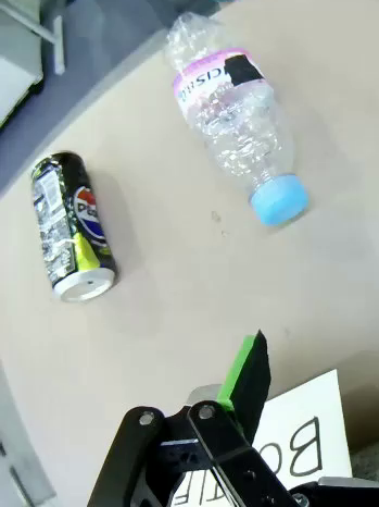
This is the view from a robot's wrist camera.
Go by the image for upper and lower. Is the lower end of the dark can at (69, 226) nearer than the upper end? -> Yes.
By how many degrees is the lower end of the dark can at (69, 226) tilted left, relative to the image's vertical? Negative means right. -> -12
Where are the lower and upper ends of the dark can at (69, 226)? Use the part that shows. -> (88, 299) and (57, 153)
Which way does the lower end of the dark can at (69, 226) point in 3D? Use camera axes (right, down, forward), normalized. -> x=0.34, y=0.89, z=-0.30
